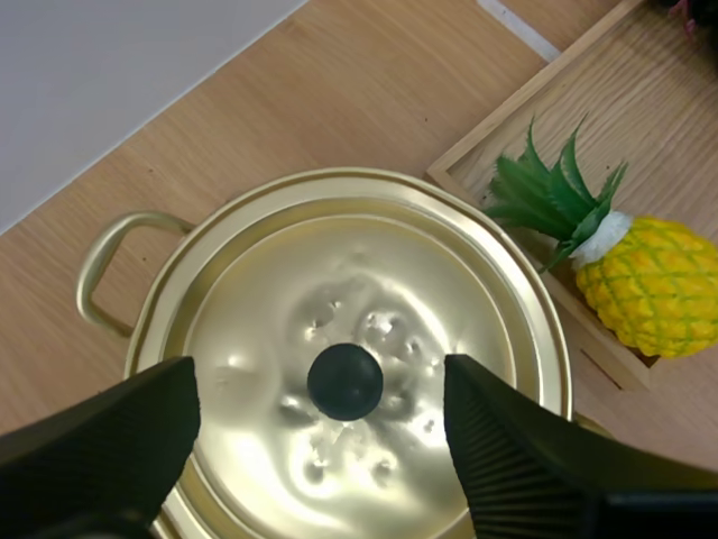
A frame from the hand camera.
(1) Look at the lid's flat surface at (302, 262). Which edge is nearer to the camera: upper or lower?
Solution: lower
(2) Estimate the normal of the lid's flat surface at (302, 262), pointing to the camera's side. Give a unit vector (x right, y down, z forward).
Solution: x=-0.01, y=-0.22, z=-0.98
